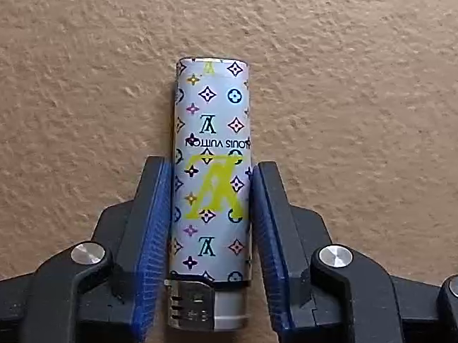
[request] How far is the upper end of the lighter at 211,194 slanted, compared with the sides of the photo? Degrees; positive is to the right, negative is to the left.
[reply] 2
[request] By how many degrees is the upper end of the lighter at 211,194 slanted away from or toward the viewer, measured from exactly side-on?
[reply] 7° away.
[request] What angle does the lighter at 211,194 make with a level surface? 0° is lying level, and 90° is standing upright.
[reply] 2°.
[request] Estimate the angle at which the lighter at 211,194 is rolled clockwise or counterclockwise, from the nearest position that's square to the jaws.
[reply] 3° CW.
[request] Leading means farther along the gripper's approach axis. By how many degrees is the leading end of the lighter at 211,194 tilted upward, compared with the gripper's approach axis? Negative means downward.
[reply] 50
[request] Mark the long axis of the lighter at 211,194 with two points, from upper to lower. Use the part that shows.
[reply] 216,57 and 206,330
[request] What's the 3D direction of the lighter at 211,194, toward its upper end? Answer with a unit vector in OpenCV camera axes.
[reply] [0.02, -0.99, 0.17]
